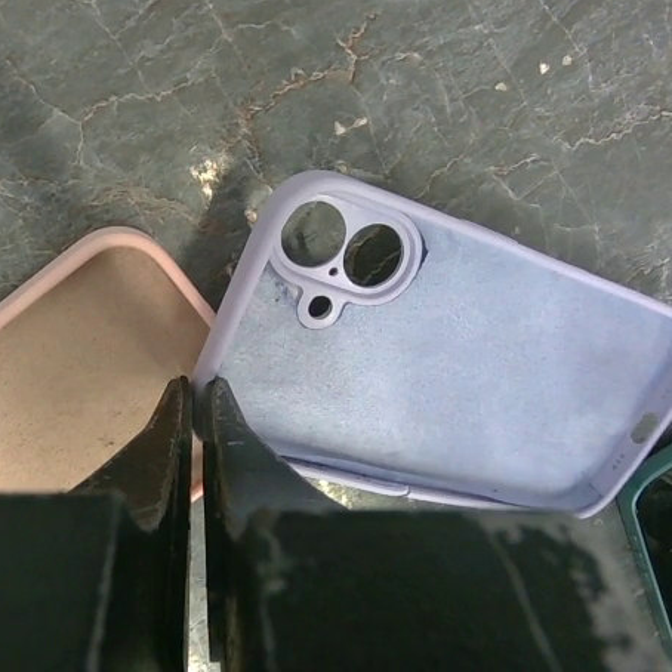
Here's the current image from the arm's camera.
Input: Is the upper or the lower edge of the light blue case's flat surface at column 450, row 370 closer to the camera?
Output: upper
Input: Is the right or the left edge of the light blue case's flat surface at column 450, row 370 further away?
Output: right
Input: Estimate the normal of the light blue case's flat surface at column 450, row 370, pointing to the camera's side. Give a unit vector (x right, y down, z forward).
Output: [0.43, 0.40, -0.81]
